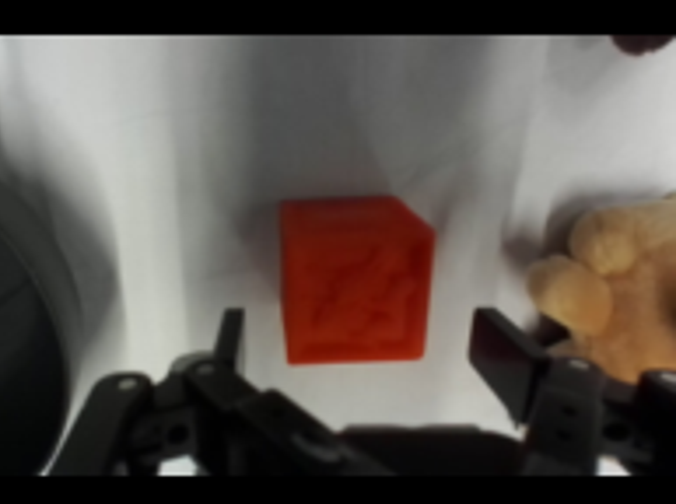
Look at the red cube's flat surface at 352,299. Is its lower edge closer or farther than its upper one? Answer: farther
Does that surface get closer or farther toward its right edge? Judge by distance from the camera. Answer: farther
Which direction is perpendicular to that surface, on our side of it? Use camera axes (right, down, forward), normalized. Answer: (0.14, 0.32, -0.94)
